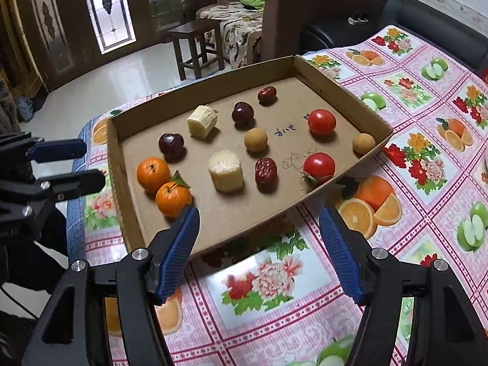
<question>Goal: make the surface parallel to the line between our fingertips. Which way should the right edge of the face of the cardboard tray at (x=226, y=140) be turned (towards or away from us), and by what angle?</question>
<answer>0°</answer>
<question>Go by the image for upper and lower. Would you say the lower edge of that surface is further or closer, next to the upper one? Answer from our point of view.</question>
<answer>closer</answer>
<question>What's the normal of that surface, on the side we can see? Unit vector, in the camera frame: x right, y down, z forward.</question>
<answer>x=-0.05, y=-0.53, z=-0.84</answer>
